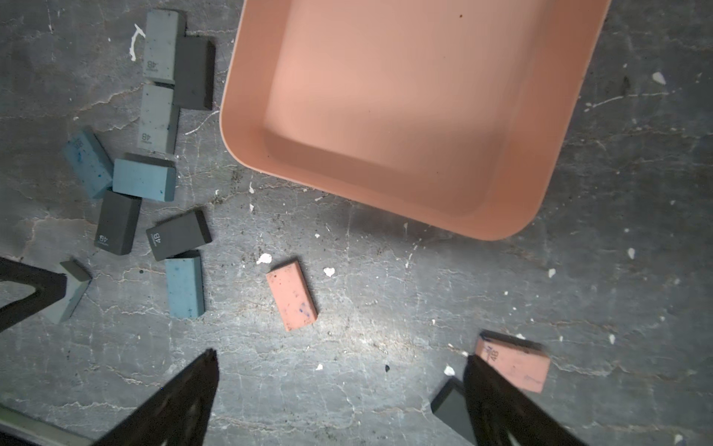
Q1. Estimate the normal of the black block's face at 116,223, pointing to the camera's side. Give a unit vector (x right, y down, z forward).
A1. x=-0.05, y=0.08, z=-1.00

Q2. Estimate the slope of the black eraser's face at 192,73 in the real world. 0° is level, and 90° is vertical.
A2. 1 degree

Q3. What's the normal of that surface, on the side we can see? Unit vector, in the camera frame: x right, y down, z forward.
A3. x=-0.06, y=0.06, z=-1.00

